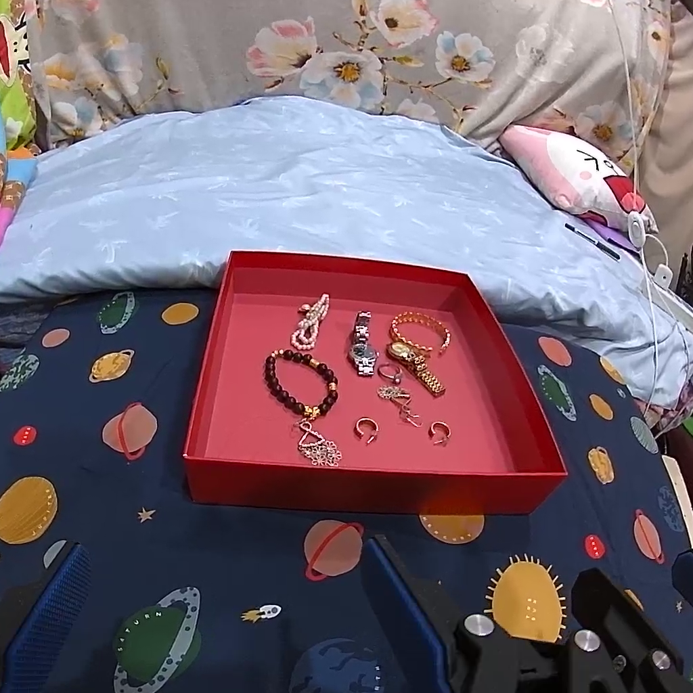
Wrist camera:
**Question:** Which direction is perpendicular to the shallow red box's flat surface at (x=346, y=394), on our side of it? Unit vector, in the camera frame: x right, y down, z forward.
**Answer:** [0.17, -0.76, -0.63]

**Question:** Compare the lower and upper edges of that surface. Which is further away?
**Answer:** The upper edge.

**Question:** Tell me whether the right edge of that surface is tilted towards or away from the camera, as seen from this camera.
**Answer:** Away from the camera.

